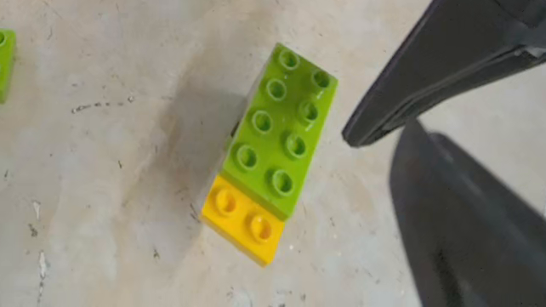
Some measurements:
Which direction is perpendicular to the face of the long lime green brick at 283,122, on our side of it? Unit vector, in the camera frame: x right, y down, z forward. [0.19, -0.32, -0.93]
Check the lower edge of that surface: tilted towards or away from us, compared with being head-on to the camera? towards
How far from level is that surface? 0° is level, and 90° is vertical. 7°
